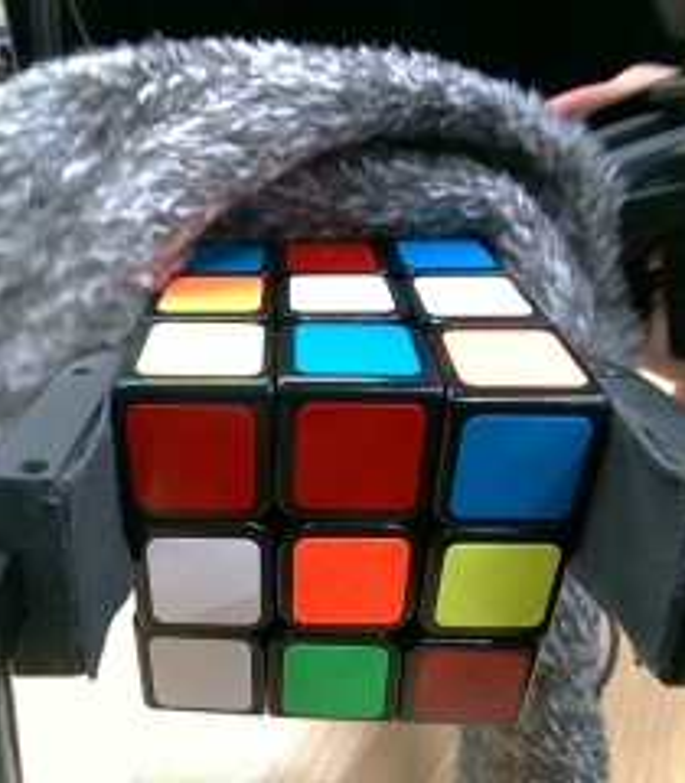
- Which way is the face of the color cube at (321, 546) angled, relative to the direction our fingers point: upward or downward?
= downward
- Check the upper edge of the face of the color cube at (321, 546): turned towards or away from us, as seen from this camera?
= towards us
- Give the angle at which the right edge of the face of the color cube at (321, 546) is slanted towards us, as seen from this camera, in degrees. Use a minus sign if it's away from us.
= -3
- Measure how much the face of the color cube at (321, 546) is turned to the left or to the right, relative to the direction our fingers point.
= 1° to the left
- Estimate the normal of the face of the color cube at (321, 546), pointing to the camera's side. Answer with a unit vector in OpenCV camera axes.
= [0.07, 0.45, -0.89]
